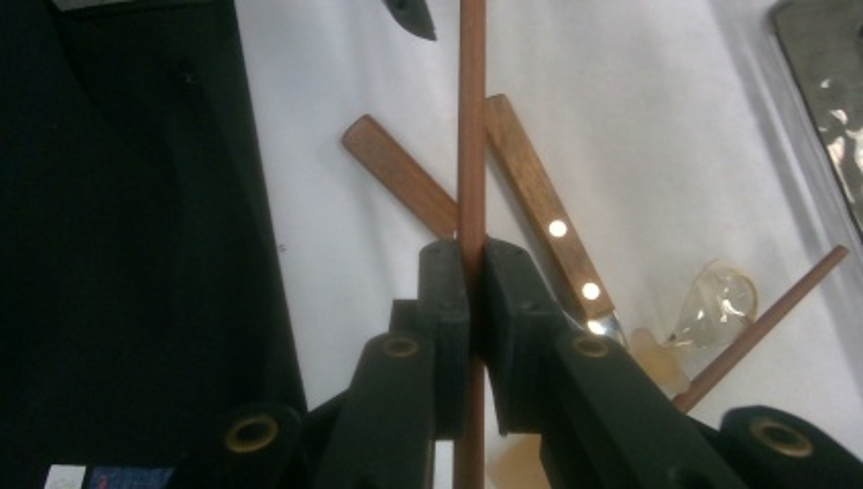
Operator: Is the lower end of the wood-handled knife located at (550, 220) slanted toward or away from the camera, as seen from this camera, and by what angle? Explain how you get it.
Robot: Ends: lower (617, 345); upper (486, 100)
Axis, upper to lower (right, down, forward): x=0.43, y=0.89, z=-0.15
Result: 5 deg toward the camera
